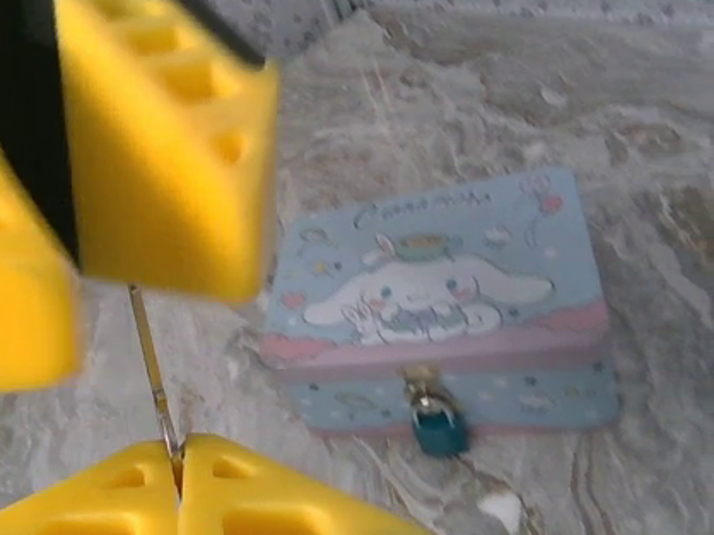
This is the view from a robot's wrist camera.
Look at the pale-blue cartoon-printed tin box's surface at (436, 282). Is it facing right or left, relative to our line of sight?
Left.
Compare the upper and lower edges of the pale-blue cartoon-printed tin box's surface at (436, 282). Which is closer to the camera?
Lower.
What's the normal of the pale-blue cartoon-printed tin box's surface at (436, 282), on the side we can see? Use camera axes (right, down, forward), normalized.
(-0.29, -0.64, -0.71)
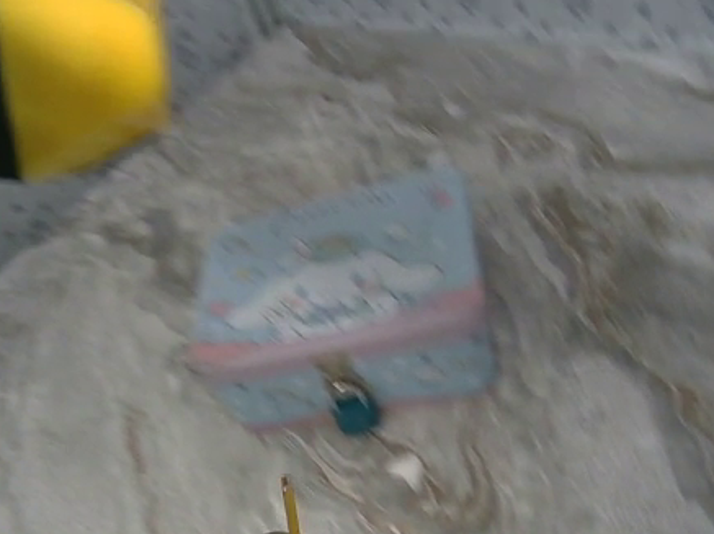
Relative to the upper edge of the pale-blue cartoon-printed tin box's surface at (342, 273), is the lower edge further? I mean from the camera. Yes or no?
No.
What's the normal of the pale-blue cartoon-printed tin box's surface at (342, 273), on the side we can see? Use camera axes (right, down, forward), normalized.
(-0.29, -0.65, -0.71)
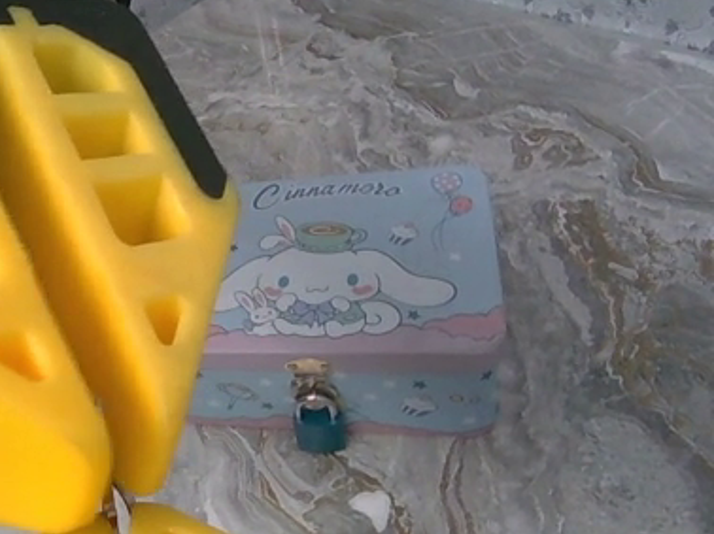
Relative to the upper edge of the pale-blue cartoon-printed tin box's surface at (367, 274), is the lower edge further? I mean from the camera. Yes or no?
No.
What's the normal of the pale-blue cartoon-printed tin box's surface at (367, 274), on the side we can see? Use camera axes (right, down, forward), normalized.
(-0.08, -0.64, -0.76)
